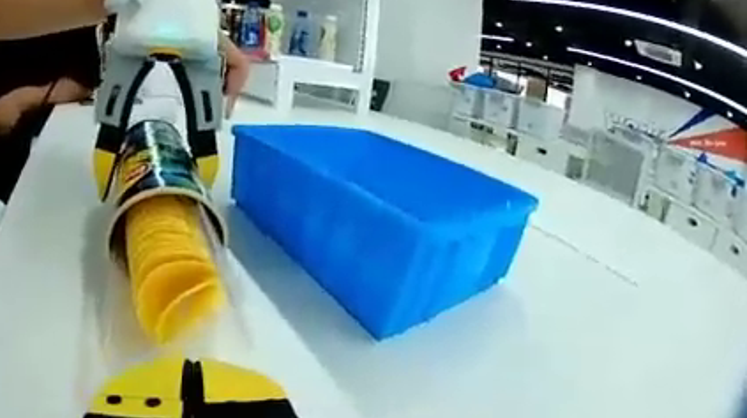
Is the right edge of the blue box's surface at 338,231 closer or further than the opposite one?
closer
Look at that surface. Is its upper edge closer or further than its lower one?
closer
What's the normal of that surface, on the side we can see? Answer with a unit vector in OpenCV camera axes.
(-0.72, 0.16, -0.67)
